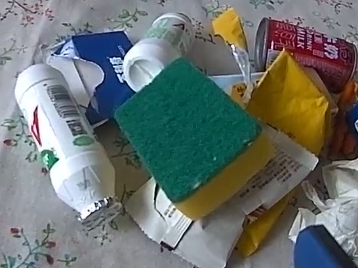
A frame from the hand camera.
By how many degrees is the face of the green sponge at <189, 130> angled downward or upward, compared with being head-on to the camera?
Up by 35 degrees
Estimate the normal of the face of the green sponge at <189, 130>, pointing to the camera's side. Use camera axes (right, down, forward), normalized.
[-0.43, -0.52, -0.74]
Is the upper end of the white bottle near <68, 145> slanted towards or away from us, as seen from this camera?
Away
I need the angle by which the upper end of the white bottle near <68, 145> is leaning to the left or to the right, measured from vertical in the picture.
Left by 26 degrees
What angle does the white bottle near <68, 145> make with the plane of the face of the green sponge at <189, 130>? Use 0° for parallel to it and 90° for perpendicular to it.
19 degrees
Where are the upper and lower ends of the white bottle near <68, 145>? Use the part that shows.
<30, 66> and <107, 222>
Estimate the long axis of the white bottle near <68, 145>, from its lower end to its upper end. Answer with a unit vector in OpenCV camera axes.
[-0.51, -0.76, 0.39]
